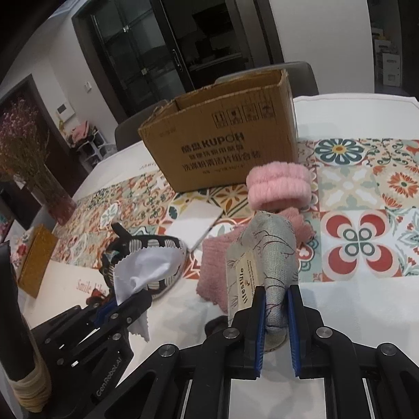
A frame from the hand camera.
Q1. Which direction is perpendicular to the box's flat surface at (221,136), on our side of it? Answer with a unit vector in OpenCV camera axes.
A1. x=-0.27, y=0.75, z=-0.60

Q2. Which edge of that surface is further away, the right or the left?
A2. Left.

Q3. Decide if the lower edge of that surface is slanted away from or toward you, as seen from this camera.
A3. Away.

